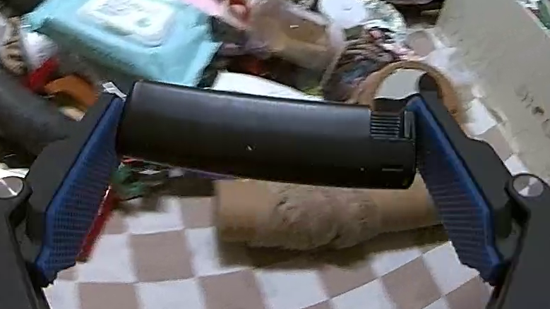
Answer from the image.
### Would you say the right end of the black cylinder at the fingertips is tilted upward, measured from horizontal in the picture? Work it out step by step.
Ends: right (415, 157); left (121, 114)
Result: no

